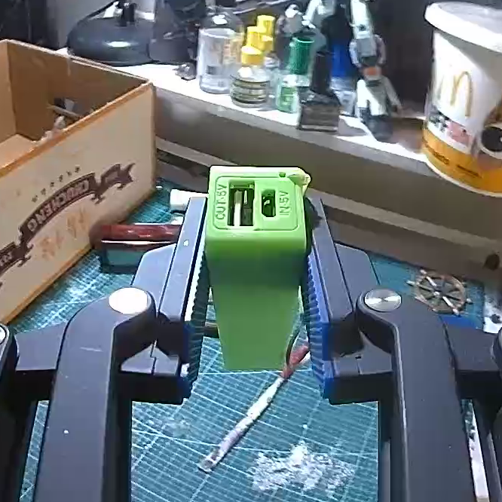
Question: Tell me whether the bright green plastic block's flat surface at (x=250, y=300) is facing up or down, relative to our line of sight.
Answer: down

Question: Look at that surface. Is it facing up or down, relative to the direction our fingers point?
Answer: down

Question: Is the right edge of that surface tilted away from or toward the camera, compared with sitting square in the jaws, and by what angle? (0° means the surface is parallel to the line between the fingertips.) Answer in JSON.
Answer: {"direction": "away", "degrees": 3}

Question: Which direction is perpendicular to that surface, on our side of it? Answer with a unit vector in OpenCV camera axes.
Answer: x=0.05, y=0.81, z=-0.58

